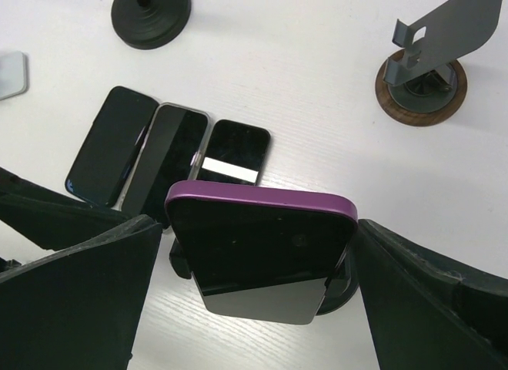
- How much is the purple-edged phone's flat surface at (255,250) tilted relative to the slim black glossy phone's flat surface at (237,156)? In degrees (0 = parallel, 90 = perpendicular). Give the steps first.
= Normal (right, down, forward): [-0.08, 0.74, -0.67]
Other normal: [-0.21, -0.13, -0.97]
Result: 56 deg
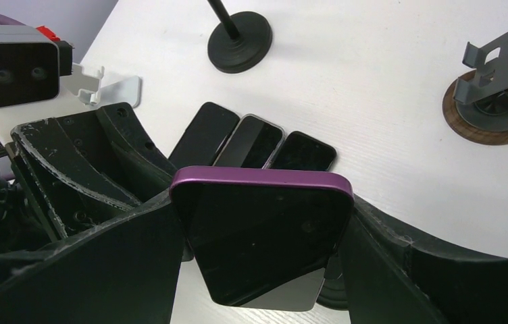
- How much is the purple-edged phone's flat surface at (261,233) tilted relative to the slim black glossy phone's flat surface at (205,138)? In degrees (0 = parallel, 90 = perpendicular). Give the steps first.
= Normal (right, down, forward): [-0.06, 0.63, -0.77]
Other normal: [-0.38, -0.30, -0.87]
Result: 59 deg
